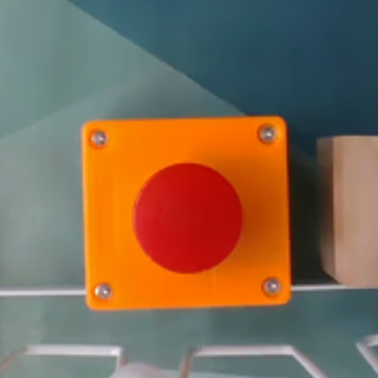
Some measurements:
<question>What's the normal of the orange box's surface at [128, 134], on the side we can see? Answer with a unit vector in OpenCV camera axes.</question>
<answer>x=0.01, y=0.05, z=-1.00</answer>
